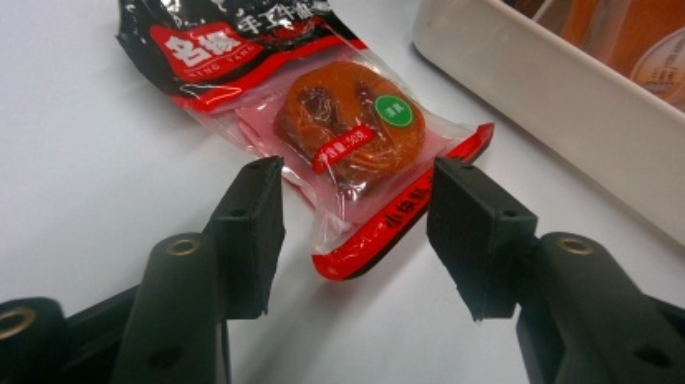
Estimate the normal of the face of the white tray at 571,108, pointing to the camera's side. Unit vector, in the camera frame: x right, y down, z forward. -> [-0.67, 0.60, -0.44]
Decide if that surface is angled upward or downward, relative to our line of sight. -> down
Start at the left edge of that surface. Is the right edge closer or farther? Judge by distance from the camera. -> closer
